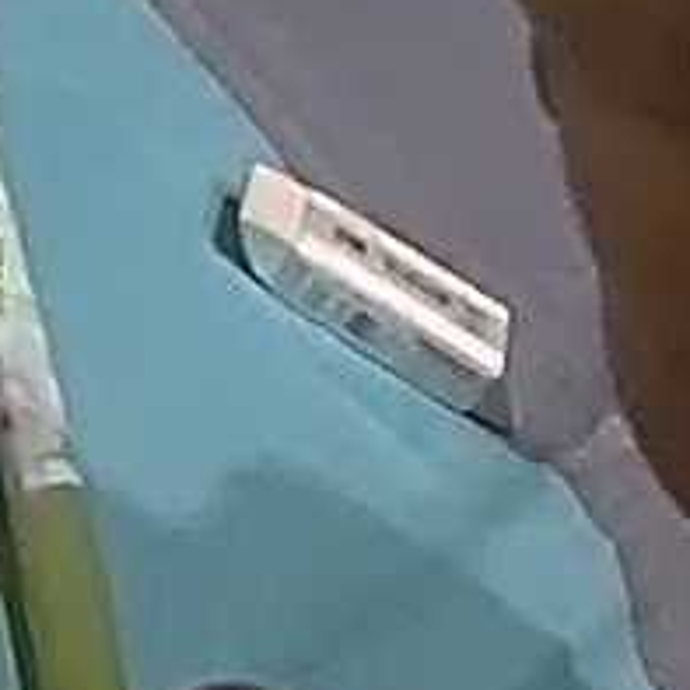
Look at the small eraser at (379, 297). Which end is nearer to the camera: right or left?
the left end

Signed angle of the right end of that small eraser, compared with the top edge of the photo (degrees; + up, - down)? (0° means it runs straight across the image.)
-33

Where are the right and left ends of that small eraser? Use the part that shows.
(535, 401) and (220, 194)

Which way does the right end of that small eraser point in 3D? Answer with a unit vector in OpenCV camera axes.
x=0.82, y=0.51, z=0.26

